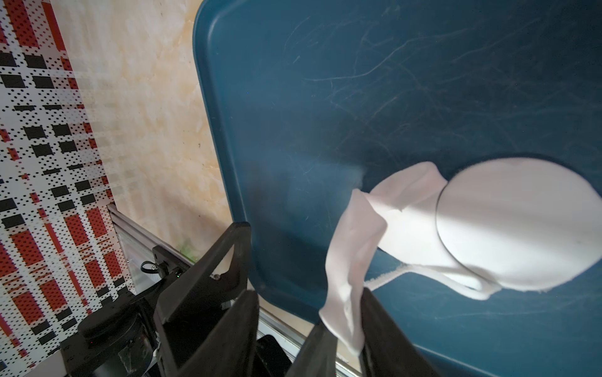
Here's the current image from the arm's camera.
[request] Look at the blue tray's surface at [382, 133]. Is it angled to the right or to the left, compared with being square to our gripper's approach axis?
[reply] To the left.
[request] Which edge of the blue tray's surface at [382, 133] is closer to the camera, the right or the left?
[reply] The right edge.
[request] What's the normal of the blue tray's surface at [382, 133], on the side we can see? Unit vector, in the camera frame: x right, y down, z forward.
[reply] (-0.53, 0.32, -0.78)
